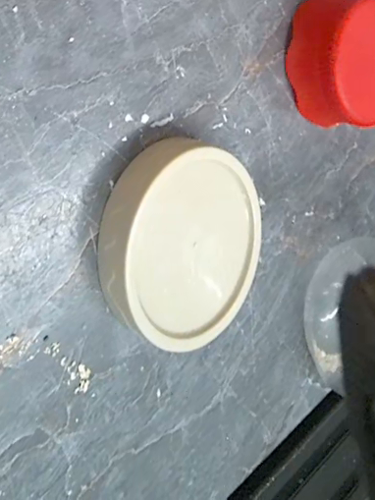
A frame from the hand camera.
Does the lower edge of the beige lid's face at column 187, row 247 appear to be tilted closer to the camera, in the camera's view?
No

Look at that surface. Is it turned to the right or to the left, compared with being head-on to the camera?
To the right

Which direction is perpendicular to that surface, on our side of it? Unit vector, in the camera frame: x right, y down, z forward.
x=0.65, y=0.29, z=-0.70

